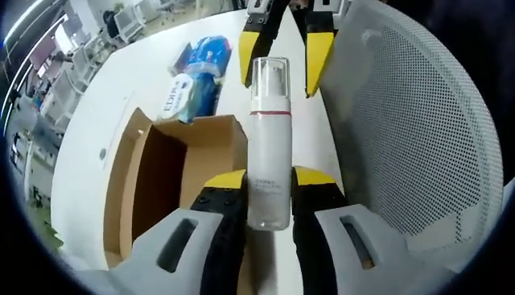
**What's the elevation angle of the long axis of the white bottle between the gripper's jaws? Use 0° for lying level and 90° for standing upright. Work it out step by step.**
Ends: lower (x=270, y=230); upper (x=270, y=57)
Axis, upper to lower (right, down, forward): [-0.01, 1.00, -0.03]
Up: [-0.17, -0.39, -0.90]
Result: 21°

